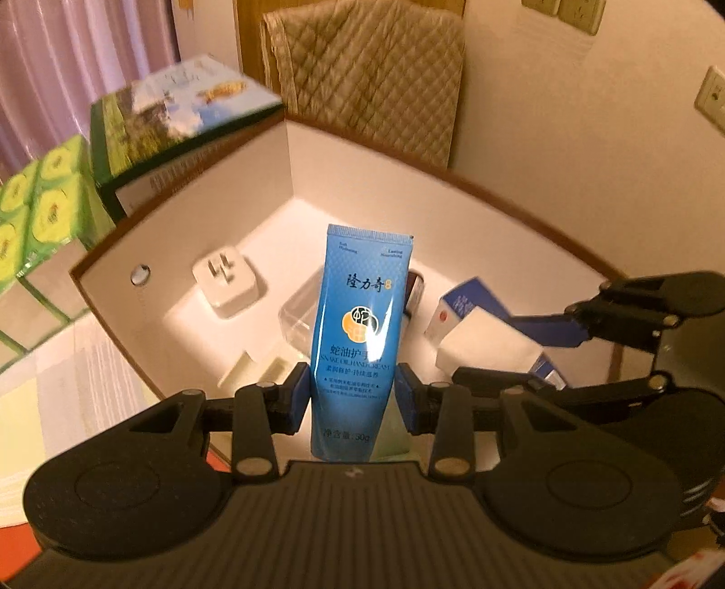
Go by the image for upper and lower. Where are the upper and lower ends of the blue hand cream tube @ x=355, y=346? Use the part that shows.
x=371, y=229 and x=339, y=462
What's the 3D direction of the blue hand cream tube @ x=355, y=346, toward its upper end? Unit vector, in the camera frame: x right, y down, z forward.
(0.13, -0.98, 0.16)
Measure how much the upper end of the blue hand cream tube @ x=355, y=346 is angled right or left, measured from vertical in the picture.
8 deg right
